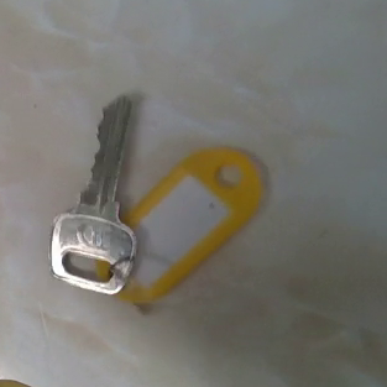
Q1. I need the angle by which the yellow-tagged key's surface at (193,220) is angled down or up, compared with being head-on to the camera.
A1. down by 3°

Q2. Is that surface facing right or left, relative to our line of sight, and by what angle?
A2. right by 2°

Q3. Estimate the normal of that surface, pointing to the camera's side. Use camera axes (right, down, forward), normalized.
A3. x=0.03, y=0.00, z=-1.00

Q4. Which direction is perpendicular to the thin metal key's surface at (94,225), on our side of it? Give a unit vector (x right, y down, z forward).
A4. x=0.04, y=-0.02, z=-1.00

